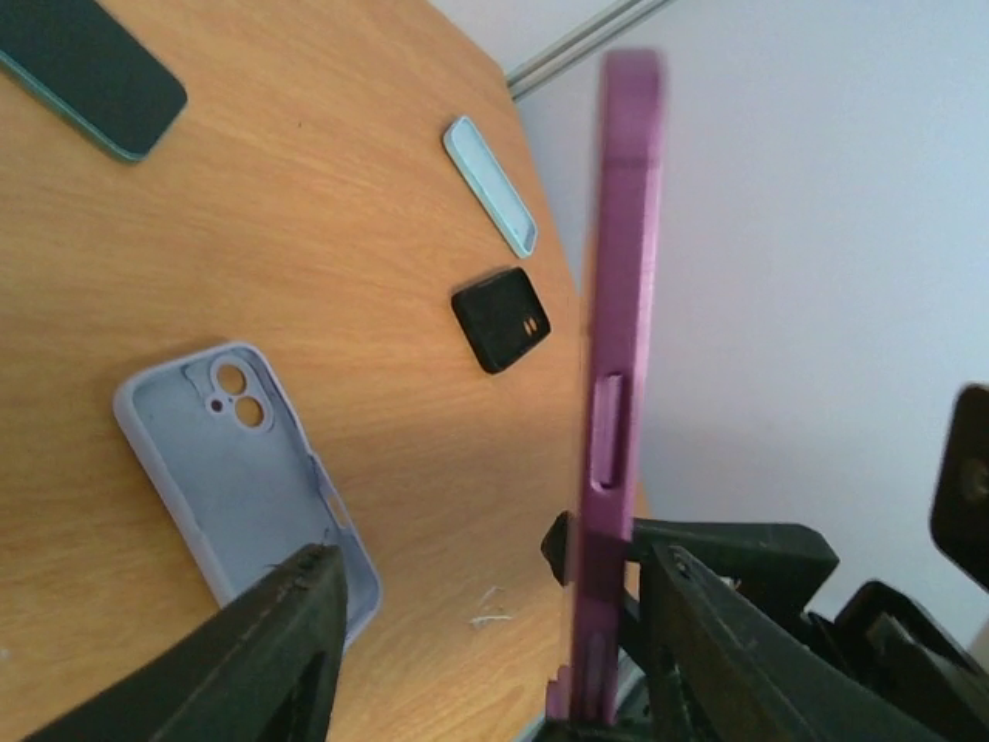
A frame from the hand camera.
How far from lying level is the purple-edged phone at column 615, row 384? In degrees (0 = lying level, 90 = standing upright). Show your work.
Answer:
Ends: upper column 639, row 49; lower column 588, row 722
Axis, lower to upper (right, down, forward): [0.02, -0.97, -0.25]
Up: [0.81, -0.34, -0.47]
Result: 28 deg.
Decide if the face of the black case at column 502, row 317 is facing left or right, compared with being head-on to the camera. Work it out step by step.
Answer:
Normal (right, down, forward): [0.84, -0.29, -0.45]
Result: Right.
